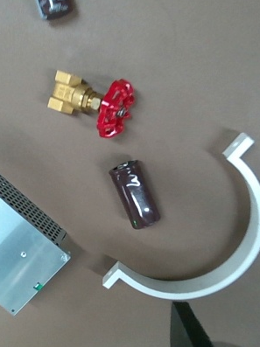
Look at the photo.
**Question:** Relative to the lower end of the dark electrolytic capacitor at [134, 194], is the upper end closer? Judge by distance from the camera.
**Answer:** yep

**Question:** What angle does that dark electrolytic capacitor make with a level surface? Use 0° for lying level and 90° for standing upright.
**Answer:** 4 degrees

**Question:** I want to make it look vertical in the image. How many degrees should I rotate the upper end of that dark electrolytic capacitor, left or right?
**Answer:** turn it right by 24 degrees

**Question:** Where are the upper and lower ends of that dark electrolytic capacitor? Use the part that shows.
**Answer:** [121, 163] and [148, 225]

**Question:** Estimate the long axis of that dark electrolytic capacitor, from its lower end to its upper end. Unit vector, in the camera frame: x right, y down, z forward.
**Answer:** [-0.40, -0.91, -0.12]

